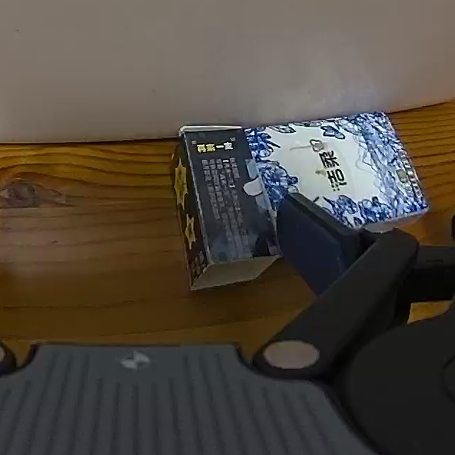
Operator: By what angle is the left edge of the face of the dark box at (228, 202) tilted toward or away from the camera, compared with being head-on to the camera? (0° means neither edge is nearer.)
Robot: toward by 17 degrees
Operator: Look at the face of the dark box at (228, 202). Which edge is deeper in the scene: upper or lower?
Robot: upper
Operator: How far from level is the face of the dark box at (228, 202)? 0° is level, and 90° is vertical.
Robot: 3 degrees
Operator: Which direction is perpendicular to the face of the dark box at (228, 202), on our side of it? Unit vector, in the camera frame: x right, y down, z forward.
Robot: (0.26, -0.42, -0.87)
